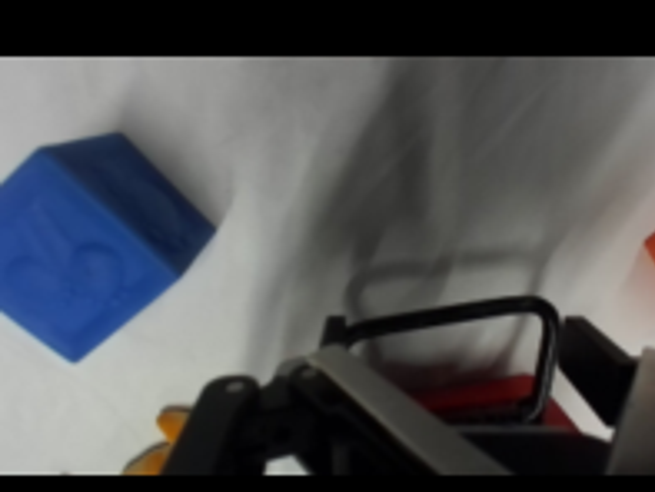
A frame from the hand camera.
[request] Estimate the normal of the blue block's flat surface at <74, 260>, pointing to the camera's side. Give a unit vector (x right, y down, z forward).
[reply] [-0.04, 0.31, -0.95]
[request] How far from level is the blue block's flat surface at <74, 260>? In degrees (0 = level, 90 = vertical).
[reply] 2°
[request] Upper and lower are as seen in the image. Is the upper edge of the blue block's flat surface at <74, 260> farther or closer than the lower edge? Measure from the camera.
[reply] Closer
